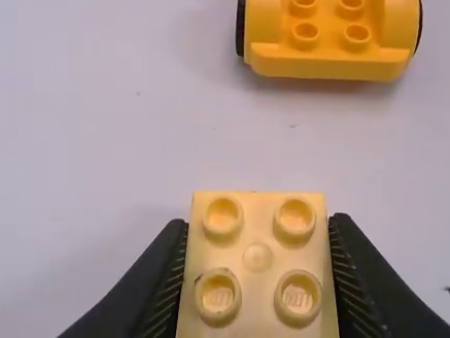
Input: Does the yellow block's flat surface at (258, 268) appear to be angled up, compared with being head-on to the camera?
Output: yep
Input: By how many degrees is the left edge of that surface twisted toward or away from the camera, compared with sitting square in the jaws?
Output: 1 deg toward the camera
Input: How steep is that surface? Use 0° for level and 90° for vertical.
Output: 1 deg
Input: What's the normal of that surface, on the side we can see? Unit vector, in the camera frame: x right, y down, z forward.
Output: [-0.06, -0.49, -0.87]
